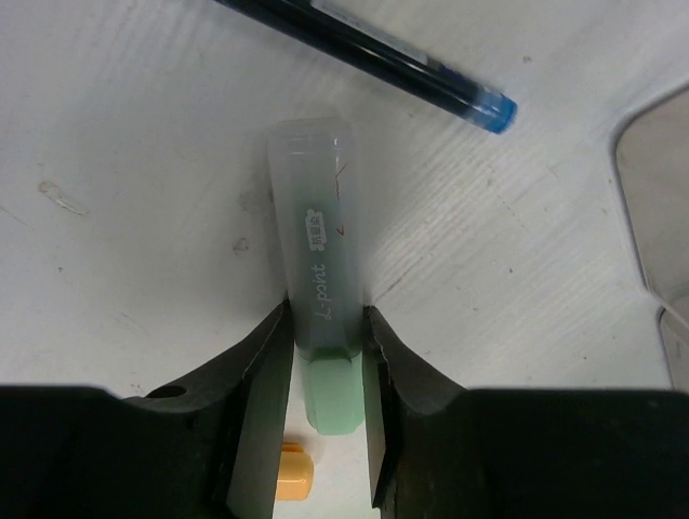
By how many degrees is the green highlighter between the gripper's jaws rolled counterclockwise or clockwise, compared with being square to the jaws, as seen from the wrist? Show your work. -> Ends: upper x=309, y=120; lower x=335, y=435
Axis, lower to upper (right, down, forward): (-0.04, -0.87, -0.49)
Fingers: (0.01, -0.77, 0.64)
Result: Counterclockwise by 3°
